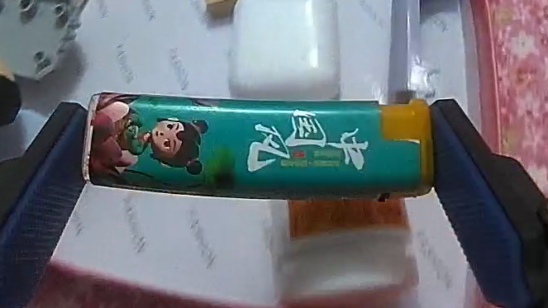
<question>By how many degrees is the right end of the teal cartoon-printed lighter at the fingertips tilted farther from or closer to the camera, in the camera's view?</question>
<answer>closer by 3 deg</answer>
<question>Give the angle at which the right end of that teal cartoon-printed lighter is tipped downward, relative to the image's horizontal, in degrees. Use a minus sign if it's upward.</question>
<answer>3</answer>
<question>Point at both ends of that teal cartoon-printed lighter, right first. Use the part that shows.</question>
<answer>(433,152) and (86,136)</answer>
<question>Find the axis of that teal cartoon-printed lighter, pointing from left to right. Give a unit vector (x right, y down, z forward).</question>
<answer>[1.00, 0.04, -0.02]</answer>
